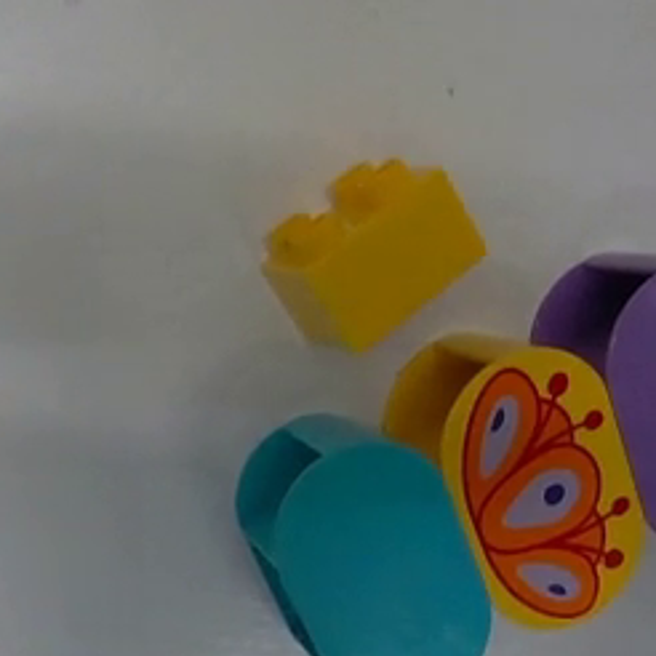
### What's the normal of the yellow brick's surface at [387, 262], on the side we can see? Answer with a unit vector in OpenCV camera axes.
[0.30, 0.10, -0.95]

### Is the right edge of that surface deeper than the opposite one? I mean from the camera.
Yes

